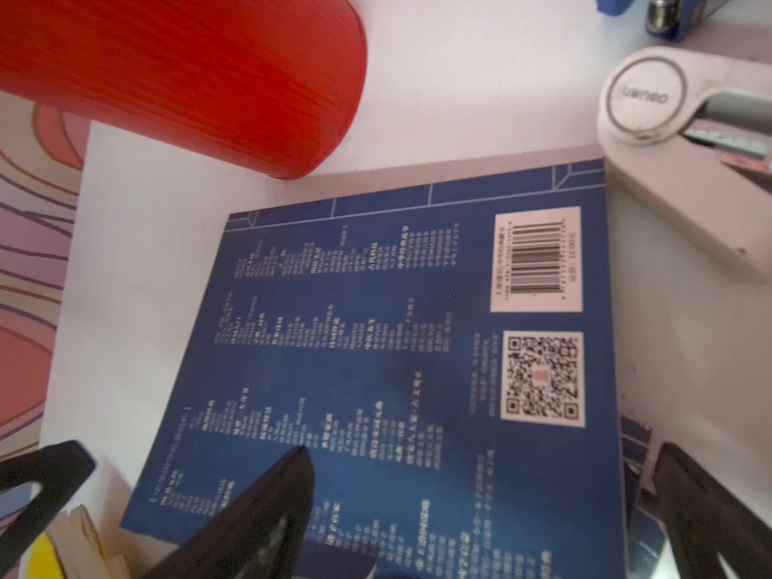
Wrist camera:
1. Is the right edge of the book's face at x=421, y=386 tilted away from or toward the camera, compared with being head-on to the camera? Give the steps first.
Normal (right, down, forward): (-0.59, -0.25, -0.77)
Result: toward
